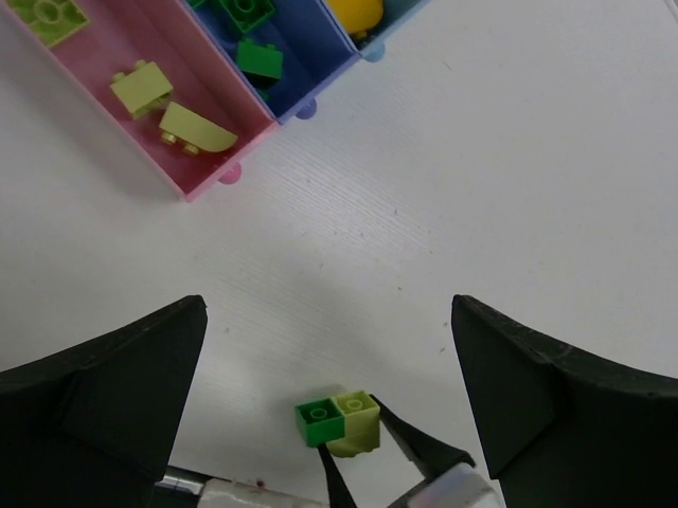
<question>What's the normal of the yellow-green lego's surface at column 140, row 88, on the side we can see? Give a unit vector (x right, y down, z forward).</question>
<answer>x=0.37, y=0.09, z=-0.92</answer>
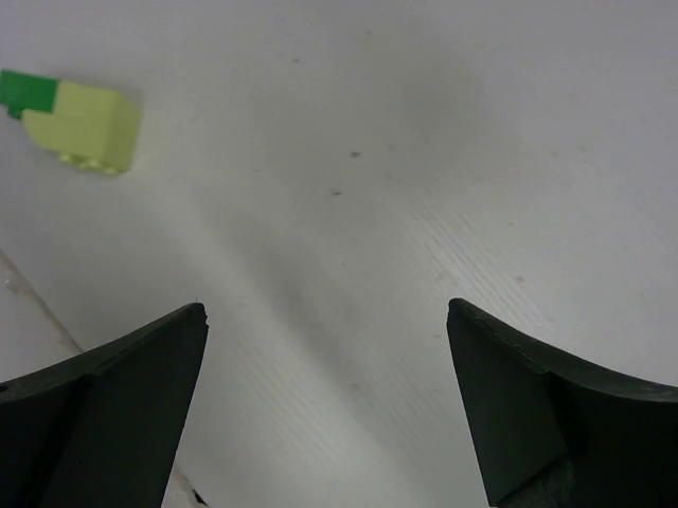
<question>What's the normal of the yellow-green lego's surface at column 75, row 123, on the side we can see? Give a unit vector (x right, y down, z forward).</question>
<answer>x=0.03, y=-0.03, z=-1.00</answer>
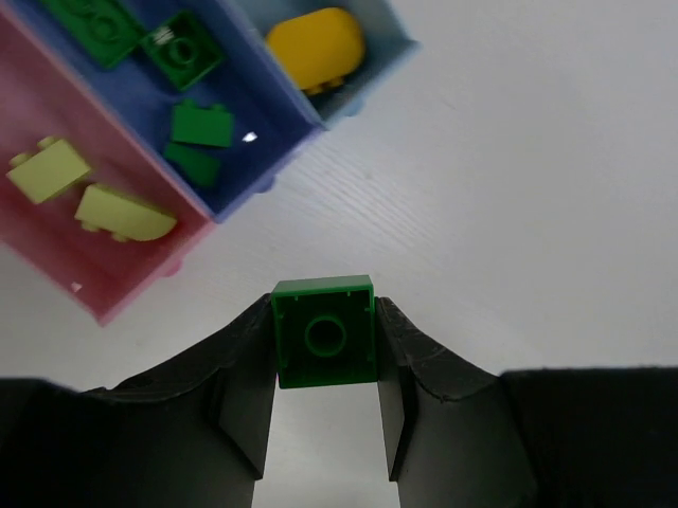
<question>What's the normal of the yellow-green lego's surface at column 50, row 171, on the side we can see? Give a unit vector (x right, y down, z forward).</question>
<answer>x=0.35, y=0.20, z=-0.92</answer>
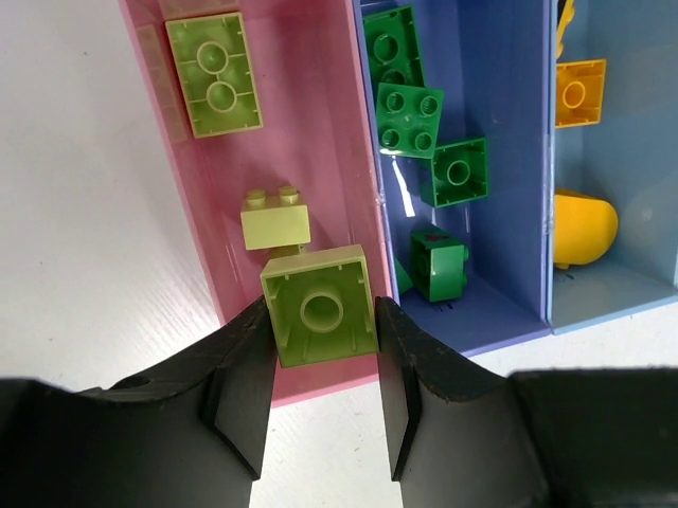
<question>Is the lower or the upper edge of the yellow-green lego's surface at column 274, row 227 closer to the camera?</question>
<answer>the upper edge</answer>
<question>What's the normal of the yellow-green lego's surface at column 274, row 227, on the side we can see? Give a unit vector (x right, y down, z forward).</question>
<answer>x=0.15, y=0.28, z=-0.95</answer>
